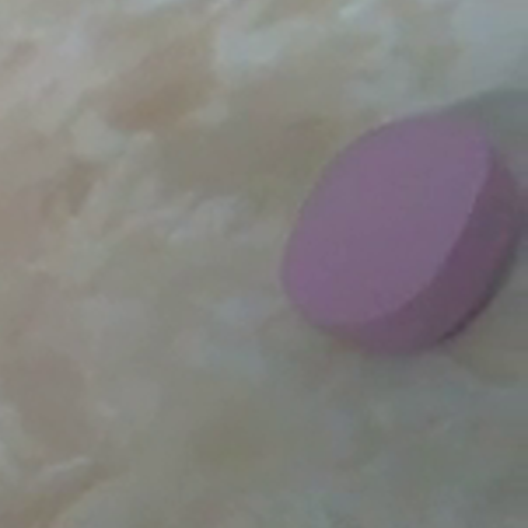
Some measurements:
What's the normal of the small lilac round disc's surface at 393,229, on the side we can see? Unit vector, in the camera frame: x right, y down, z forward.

(-0.47, -0.45, -0.76)

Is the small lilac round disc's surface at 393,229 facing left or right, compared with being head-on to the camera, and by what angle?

left by 29°

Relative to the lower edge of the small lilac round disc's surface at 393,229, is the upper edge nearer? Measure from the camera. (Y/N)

N

